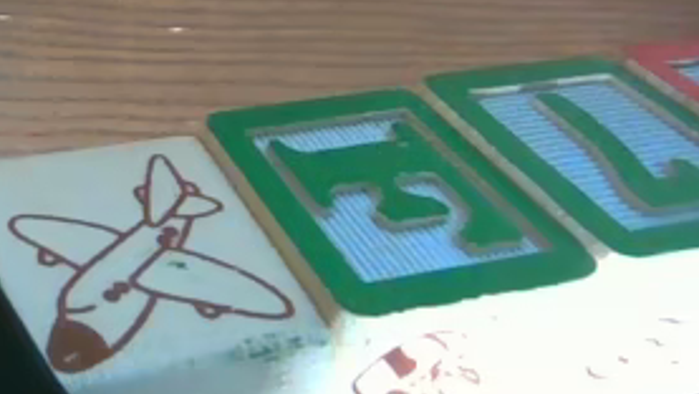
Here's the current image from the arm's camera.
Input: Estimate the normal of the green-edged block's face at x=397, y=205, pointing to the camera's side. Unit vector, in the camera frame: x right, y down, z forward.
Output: [0.29, -0.64, -0.72]
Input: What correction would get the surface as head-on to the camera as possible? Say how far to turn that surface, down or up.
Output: turn it down by 42°
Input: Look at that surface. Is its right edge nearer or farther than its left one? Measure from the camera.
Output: farther
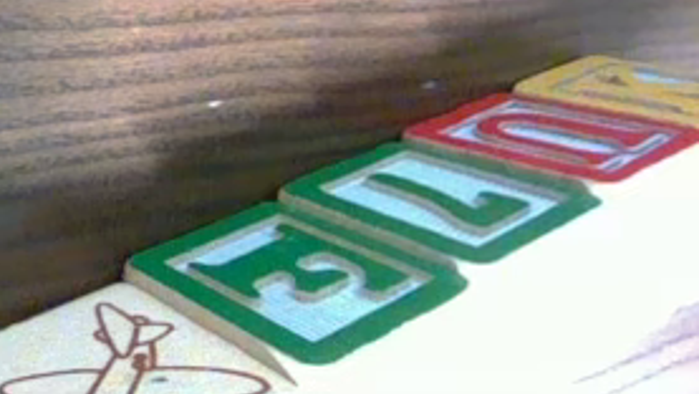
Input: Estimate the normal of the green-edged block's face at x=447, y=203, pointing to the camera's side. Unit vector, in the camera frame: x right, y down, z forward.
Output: [0.08, -0.90, -0.42]
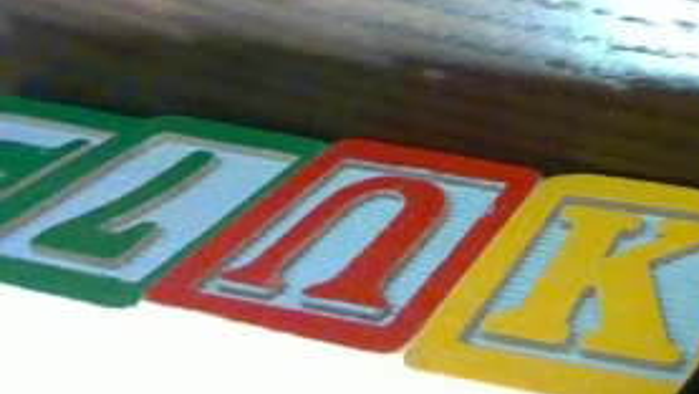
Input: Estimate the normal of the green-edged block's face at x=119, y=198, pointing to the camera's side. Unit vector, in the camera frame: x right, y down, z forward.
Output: [-0.29, -0.77, -0.57]
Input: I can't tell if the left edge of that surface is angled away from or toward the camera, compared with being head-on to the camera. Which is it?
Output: away
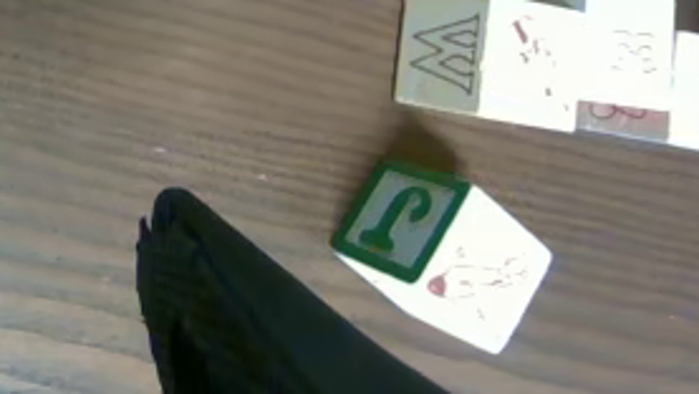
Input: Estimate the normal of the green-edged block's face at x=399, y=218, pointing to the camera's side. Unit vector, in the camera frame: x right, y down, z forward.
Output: [-0.58, -0.51, -0.64]
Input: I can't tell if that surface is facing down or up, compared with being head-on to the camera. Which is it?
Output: up
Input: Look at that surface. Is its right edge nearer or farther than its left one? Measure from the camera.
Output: nearer
